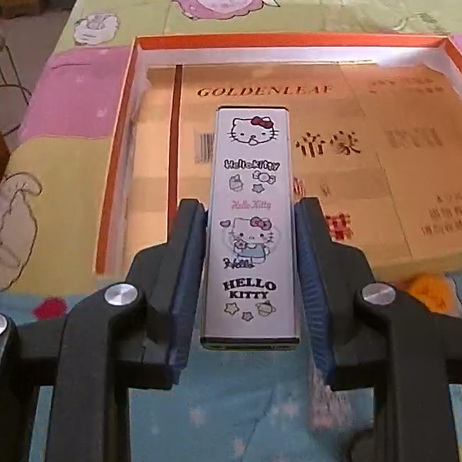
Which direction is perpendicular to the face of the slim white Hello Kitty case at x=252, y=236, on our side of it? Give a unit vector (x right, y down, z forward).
[-0.04, -0.41, -0.91]
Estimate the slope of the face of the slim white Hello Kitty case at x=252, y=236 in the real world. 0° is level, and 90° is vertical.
9°
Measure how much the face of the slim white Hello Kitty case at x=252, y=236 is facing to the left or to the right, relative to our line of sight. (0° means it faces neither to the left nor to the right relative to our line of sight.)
0°
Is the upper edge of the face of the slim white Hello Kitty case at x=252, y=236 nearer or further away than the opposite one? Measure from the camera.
further away
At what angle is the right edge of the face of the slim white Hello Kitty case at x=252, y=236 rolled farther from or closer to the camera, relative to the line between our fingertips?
1° closer
